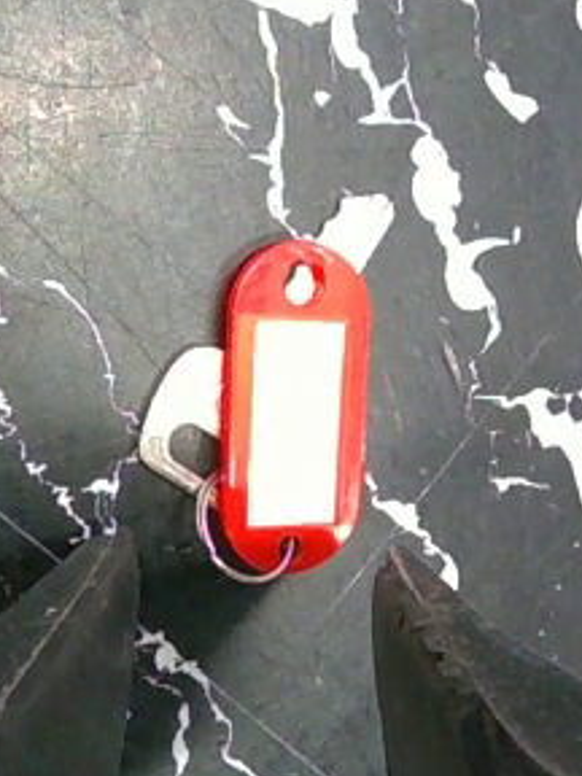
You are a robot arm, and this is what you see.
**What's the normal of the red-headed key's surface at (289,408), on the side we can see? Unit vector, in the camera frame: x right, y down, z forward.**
(0.43, 0.10, -0.90)

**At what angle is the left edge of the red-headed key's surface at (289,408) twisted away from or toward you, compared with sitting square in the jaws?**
toward by 25°

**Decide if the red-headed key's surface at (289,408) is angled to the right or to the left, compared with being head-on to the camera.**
right

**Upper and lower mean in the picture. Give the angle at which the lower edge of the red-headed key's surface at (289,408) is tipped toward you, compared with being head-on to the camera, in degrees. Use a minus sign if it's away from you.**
-7

